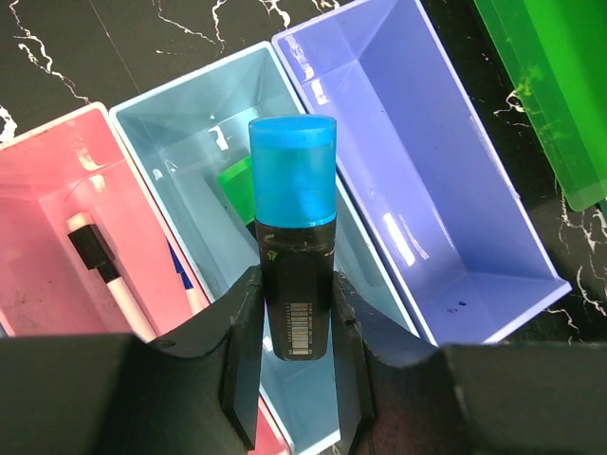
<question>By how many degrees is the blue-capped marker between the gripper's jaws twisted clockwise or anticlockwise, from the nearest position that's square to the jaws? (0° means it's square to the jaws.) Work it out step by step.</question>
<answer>Ends: upper <291, 115>; lower <301, 360>
Axis, lower to upper (right, down, forward): (-0.02, -0.85, -0.52)
Fingers: (0.01, -0.76, 0.66)
Result: Anticlockwise by 2 degrees</answer>
